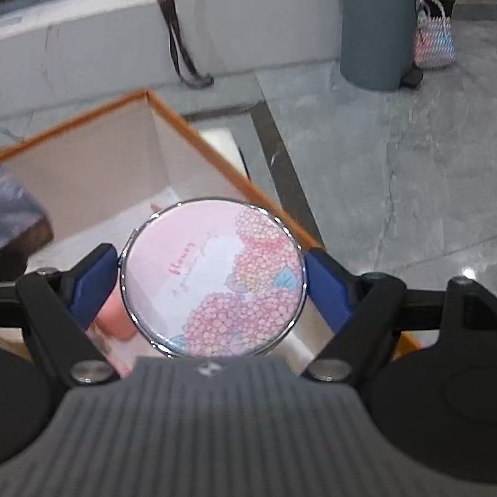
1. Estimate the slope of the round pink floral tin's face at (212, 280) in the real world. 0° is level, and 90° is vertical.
15°
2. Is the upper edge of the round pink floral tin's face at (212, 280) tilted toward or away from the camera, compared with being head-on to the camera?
Away
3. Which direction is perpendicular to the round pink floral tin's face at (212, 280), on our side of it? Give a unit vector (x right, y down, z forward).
[0.06, -0.38, -0.92]
